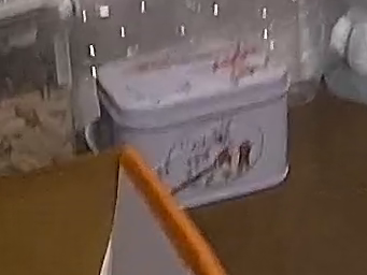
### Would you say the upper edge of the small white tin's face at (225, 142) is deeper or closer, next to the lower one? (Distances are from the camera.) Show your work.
Normal (right, down, forward): (0.38, 0.33, -0.87)
Result: closer

